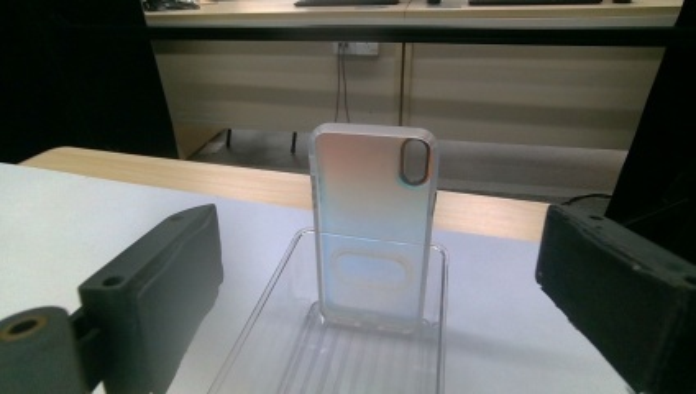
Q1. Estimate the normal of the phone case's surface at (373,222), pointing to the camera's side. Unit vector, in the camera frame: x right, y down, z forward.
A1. x=-0.21, y=0.50, z=-0.84

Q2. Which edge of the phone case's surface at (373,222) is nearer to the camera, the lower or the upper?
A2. Upper.

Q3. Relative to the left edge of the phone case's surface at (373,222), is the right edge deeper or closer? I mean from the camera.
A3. Closer.

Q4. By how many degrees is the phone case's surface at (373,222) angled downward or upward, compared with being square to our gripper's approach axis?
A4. 13° down.

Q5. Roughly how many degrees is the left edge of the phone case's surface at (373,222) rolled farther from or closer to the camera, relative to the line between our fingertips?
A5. 12° farther.

